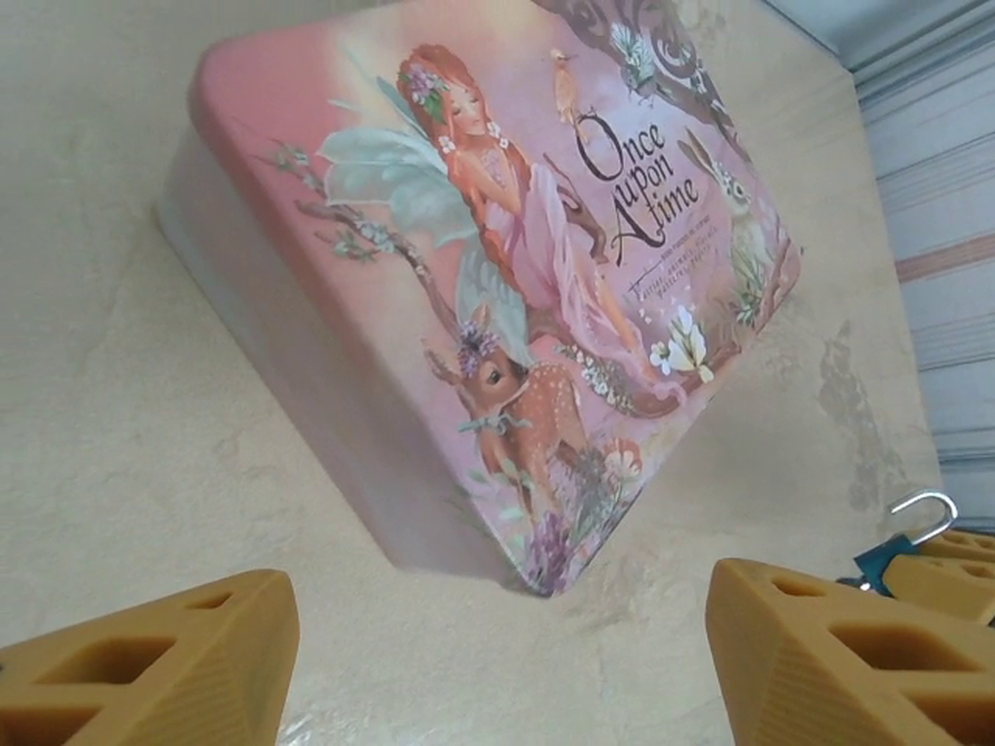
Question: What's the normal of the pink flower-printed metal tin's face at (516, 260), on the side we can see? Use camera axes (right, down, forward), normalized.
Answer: (0.61, -0.18, -0.77)

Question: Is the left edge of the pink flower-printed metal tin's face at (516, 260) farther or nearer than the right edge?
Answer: nearer

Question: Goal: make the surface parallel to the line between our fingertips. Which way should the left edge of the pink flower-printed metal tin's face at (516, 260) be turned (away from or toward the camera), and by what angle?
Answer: turn it 38° away from the camera

